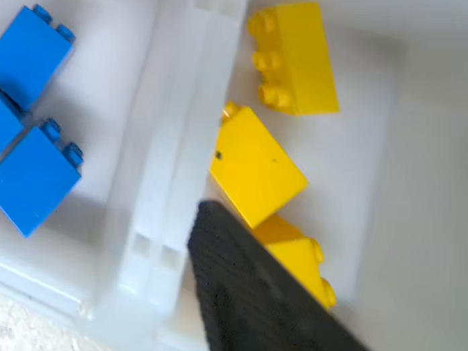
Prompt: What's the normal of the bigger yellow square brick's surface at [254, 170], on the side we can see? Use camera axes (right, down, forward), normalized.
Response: x=0.28, y=0.16, z=-0.95

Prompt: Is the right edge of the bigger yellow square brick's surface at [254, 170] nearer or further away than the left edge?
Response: Further away

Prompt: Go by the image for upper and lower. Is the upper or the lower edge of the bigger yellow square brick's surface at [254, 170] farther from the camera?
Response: The lower edge

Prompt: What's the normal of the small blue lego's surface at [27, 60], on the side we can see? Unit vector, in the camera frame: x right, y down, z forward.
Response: x=0.28, y=0.16, z=-0.95

